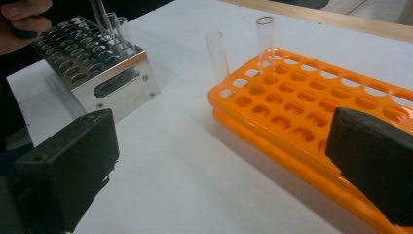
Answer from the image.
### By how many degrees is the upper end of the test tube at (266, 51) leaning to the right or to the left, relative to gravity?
6° left.

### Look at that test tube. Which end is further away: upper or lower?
Lower.

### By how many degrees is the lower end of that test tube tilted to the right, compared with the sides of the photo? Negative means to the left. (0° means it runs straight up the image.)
3

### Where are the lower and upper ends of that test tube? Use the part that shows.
(268, 83) and (264, 16)

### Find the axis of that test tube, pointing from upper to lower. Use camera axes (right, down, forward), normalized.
(0.26, 0.63, 0.73)

